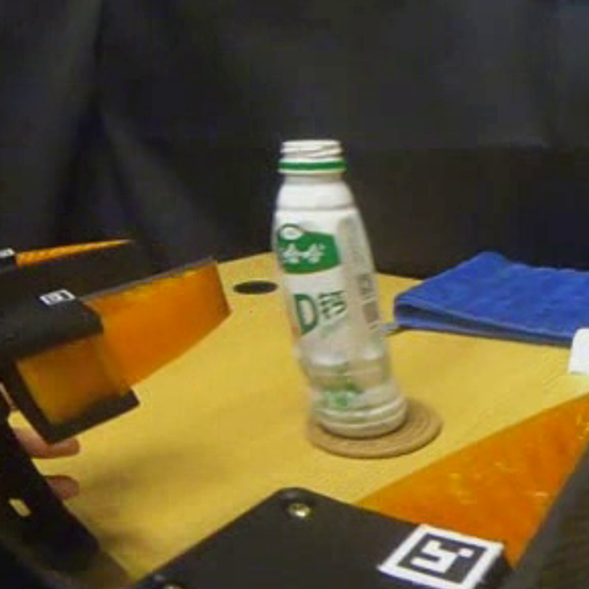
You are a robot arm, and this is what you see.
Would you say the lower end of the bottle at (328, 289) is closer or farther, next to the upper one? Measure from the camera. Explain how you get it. Ends: lower (369, 436); upper (309, 140)
Axis, upper to lower (right, down, forward): x=0.15, y=0.95, z=0.29
Result: Farther.
